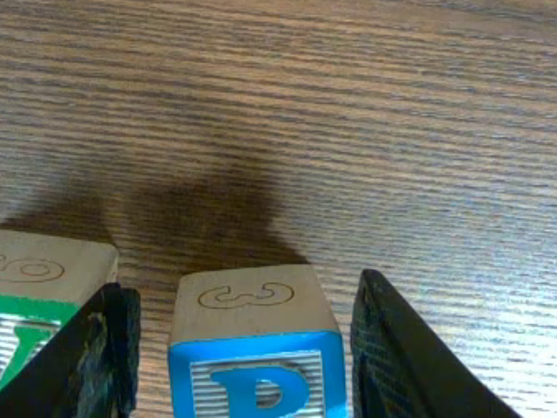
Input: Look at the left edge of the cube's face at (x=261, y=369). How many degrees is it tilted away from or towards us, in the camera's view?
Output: Towards by 2 degrees
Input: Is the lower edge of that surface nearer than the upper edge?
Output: Nope
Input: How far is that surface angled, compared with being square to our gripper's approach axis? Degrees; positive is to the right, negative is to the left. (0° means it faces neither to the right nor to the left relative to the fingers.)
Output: -2
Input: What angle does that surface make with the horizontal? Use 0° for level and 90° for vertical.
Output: 3 degrees
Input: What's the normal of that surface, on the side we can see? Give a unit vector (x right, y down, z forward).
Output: x=0.07, y=0.21, z=-0.98
